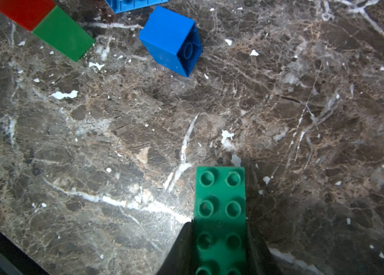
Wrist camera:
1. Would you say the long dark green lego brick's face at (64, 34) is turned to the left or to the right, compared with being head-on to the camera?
right
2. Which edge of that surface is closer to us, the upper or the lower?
upper
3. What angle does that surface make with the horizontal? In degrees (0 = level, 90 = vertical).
89°
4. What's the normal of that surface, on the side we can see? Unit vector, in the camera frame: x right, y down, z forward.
x=0.69, y=0.64, z=-0.33
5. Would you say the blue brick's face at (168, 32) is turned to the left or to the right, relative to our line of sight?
left
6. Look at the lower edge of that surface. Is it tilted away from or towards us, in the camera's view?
towards
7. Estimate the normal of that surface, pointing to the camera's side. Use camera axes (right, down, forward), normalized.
x=-0.26, y=-0.18, z=-0.95
